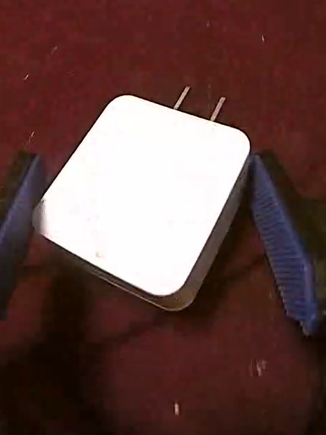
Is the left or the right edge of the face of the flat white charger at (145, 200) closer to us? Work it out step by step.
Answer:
Normal (right, down, forward): [-0.14, -0.35, -0.93]
Result: The right edge
